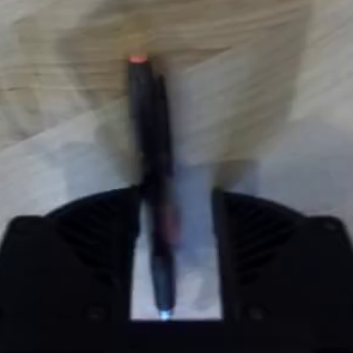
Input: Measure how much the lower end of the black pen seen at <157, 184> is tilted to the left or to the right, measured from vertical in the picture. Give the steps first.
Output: Ends: lower <169, 319>; upper <145, 54>
Result: Right by 5 degrees.
